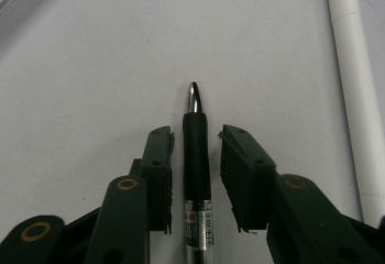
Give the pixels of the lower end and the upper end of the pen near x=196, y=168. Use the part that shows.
x=199, y=263 and x=194, y=82

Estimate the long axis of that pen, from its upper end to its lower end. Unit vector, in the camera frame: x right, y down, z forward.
[0.03, 0.97, -0.23]

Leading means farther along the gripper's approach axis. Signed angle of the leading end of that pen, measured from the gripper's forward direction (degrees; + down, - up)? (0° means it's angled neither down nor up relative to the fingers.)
-59

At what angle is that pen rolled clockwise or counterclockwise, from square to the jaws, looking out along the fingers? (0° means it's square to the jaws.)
0 degrees.

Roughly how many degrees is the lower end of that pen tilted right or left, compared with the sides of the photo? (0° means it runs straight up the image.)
2 degrees right.

